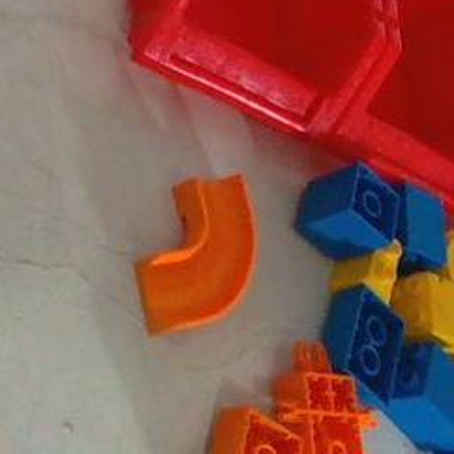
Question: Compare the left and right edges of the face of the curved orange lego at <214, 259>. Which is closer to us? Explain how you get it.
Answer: Normal (right, down, forward): [0.45, -0.34, -0.83]
Result: Left.

